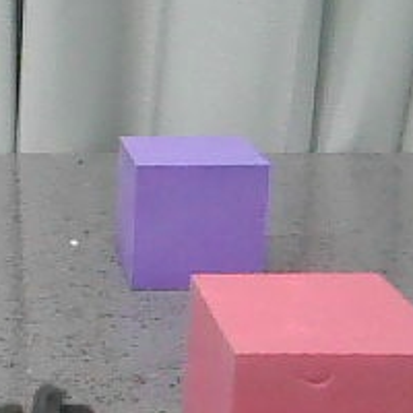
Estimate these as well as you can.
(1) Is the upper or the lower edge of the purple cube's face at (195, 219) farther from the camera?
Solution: Lower
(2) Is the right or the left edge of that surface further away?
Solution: Right
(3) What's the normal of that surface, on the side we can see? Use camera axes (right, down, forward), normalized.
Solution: [0.22, 0.31, -0.92]
